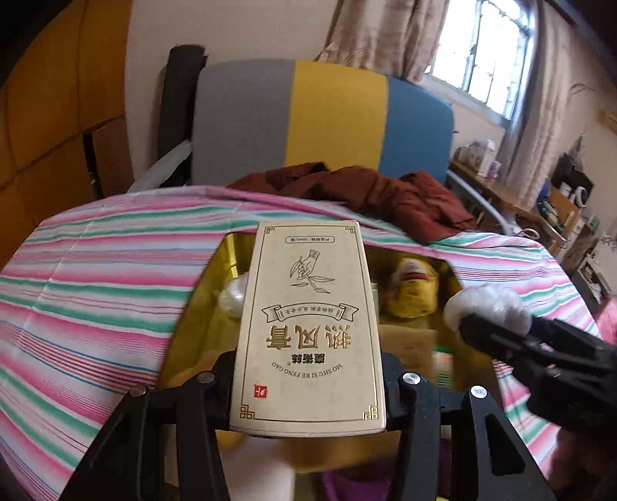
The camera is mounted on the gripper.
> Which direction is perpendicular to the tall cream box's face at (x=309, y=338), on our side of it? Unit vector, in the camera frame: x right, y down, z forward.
(-0.01, -0.65, -0.76)
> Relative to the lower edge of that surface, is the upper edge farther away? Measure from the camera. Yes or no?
yes
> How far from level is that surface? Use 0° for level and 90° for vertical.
12 deg
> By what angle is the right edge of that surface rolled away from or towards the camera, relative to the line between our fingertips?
1 deg towards the camera
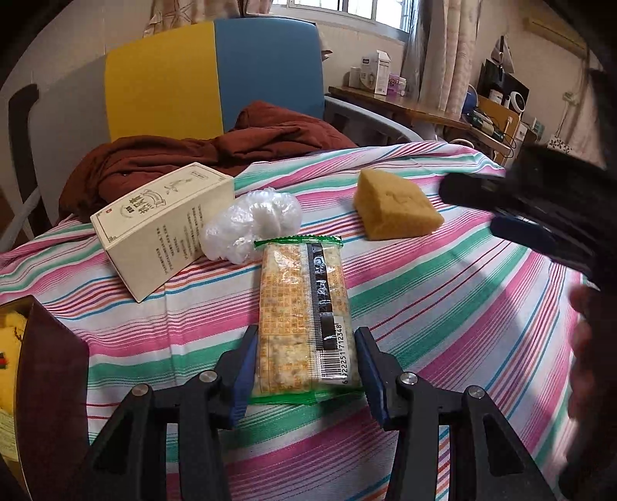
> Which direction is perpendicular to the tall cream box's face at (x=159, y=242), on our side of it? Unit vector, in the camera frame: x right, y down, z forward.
(0.80, 0.44, -0.40)
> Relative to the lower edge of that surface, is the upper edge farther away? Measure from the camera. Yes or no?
no
